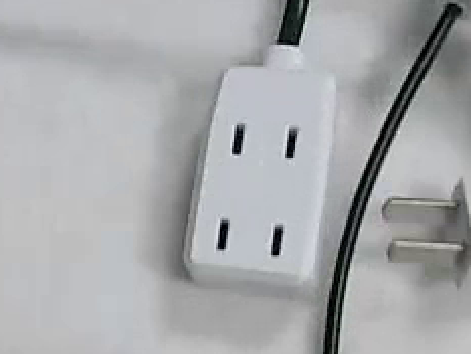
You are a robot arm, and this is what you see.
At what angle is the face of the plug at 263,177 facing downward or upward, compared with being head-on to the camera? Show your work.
Normal (right, down, forward): [-0.08, -0.30, -0.95]
Result: up by 18°
